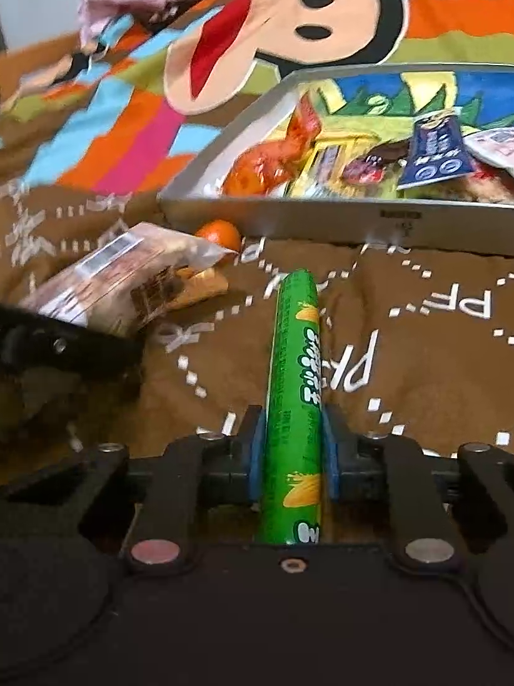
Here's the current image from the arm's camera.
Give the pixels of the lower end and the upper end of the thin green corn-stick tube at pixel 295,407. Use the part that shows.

292,544 and 298,269

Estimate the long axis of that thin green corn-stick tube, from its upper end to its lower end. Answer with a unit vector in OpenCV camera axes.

(-0.08, 0.58, -0.81)

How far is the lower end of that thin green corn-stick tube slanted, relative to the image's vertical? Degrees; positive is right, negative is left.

-1

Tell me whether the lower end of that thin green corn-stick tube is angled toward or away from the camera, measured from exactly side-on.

Toward the camera

